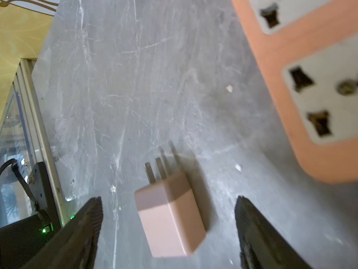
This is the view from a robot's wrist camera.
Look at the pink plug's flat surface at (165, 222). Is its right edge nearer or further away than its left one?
Nearer.
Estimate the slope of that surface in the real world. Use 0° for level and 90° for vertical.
3 degrees.
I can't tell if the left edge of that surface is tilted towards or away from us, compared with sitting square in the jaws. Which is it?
Away from us.
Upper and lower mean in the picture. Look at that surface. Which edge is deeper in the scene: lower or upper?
The lower edge.
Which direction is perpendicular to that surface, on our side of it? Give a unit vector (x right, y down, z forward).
x=-0.52, y=0.13, z=-0.84
